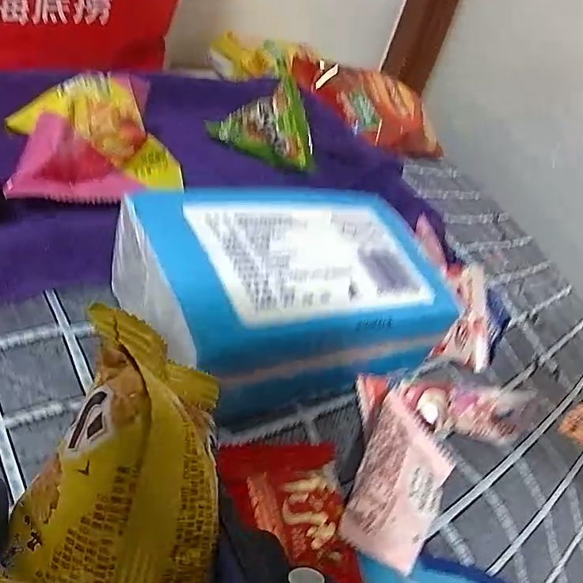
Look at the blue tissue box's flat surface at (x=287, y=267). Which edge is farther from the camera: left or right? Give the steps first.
Normal (right, down, forward): (0.41, -0.64, -0.65)
Result: Right.
